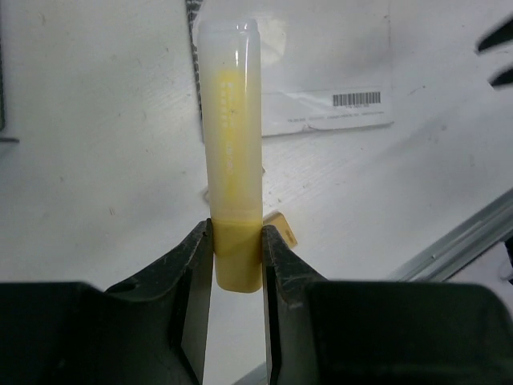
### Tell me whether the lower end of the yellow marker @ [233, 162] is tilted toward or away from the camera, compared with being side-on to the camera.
Away.

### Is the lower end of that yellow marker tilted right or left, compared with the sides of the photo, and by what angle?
Right by 2 deg.

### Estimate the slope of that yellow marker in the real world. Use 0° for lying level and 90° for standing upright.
12 deg.

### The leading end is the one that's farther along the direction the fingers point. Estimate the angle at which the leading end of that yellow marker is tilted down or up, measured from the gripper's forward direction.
Up by 61 deg.

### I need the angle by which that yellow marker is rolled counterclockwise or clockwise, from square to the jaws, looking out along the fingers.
Counterclockwise by 1 deg.

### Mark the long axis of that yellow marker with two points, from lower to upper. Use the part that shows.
[239, 292] and [228, 20]

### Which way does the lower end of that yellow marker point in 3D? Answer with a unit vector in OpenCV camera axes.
[0.01, 0.93, 0.36]

